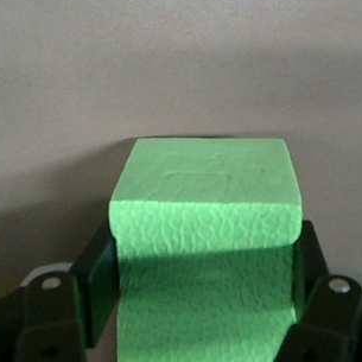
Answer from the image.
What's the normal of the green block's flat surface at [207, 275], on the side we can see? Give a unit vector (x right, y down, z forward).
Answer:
(-0.10, 0.40, -0.91)
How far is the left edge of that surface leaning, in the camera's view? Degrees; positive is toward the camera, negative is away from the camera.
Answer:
-3
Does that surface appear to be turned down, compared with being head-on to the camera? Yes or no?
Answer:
Yes
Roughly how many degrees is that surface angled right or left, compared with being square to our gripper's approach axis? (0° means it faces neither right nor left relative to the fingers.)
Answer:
Right by 1°
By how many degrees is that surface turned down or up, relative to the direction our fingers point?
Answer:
Down by 7°
